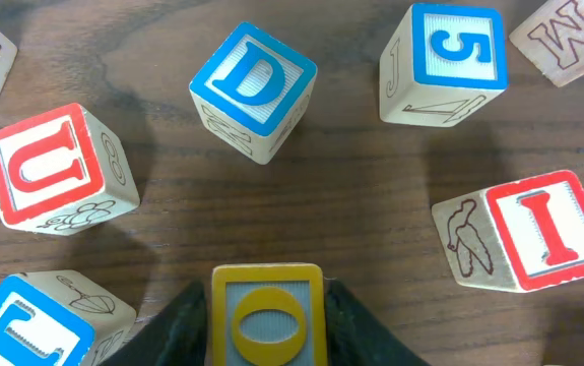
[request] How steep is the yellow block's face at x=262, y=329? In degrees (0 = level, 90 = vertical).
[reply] 7 deg
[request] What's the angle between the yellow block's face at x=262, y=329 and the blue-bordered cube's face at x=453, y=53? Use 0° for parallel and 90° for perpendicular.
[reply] 7 deg
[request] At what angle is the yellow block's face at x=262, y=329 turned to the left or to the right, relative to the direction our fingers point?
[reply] Left by 7 deg
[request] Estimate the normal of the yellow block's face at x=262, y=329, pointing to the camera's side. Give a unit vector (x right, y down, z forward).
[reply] (0.01, -0.31, -0.95)
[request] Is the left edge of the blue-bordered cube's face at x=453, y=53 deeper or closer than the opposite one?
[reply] Closer
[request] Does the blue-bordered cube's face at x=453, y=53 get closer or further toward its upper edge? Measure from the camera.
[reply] Further
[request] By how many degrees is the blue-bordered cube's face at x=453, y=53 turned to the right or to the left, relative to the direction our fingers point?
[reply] 0 deg
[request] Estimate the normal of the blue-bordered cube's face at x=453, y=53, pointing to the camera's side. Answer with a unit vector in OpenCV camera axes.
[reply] (0.10, -0.22, -0.97)
